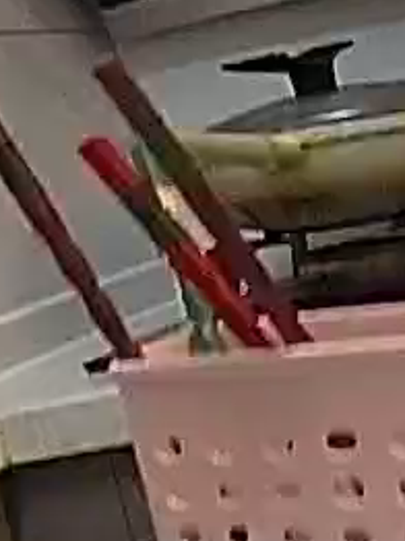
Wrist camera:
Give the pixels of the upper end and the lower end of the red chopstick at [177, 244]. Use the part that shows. [85, 138] and [267, 353]
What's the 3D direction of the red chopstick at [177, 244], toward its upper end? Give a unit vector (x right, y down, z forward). (-0.61, -0.79, 0.01)
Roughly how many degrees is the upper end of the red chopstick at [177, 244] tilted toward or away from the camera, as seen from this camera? 2° away.
